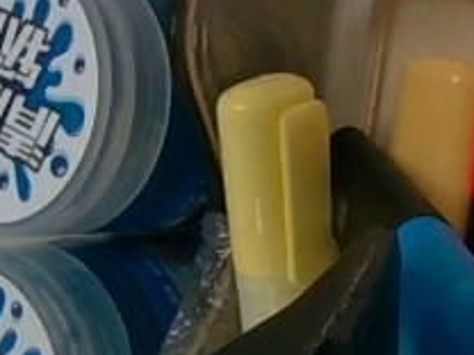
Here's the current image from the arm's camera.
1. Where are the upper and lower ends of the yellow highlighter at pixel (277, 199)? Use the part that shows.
(273, 73) and (282, 327)
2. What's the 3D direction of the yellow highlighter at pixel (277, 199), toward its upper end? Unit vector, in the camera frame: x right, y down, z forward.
(-0.05, -0.95, -0.30)
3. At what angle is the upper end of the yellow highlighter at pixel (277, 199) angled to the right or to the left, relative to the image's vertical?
Left by 2°.
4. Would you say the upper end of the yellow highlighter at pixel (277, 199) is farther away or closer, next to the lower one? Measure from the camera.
Closer.
